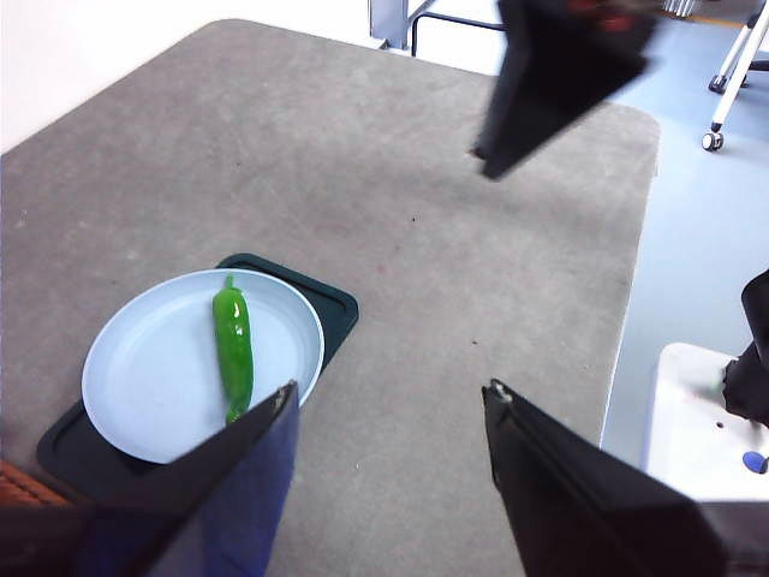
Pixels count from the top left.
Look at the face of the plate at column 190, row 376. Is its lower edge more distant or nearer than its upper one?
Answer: nearer
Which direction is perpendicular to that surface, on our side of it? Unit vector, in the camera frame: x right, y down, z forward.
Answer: [0.01, -0.67, -0.75]
